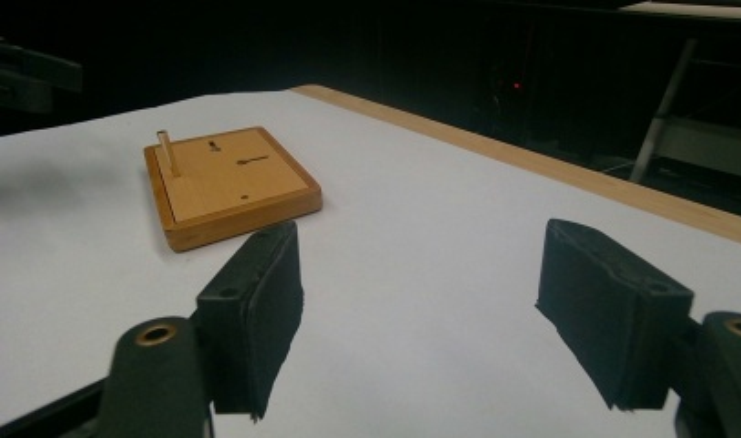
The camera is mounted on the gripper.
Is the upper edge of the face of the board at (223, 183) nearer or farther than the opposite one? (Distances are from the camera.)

farther

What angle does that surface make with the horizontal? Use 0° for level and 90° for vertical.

1 deg

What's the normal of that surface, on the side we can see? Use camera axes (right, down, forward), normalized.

[-0.01, -0.83, -0.56]

